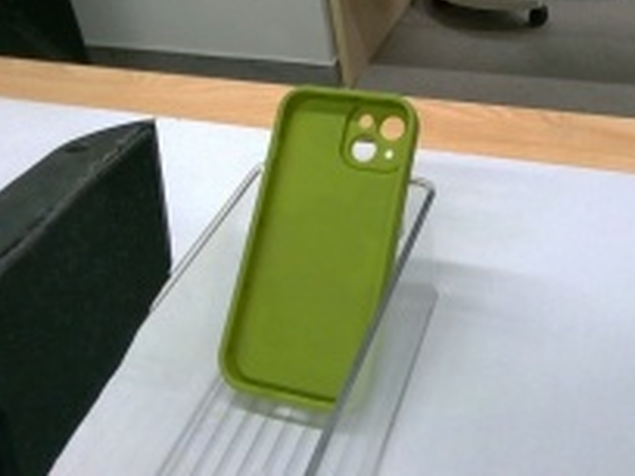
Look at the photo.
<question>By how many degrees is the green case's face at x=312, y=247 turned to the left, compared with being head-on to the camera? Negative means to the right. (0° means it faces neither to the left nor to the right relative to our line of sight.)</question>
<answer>20</answer>
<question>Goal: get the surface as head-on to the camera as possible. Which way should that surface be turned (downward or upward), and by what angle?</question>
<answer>Turn it 7 degrees down.</answer>
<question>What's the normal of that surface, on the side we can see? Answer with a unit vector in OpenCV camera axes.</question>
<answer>[-0.33, -0.13, -0.93]</answer>
